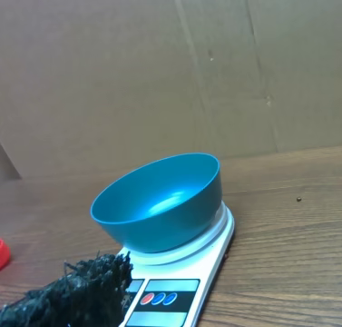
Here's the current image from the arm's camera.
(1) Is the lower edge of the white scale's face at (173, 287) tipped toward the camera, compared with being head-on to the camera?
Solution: yes
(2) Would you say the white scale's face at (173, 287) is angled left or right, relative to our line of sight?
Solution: left
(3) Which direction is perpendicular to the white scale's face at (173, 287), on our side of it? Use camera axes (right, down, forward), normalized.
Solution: [-0.36, -0.84, -0.41]
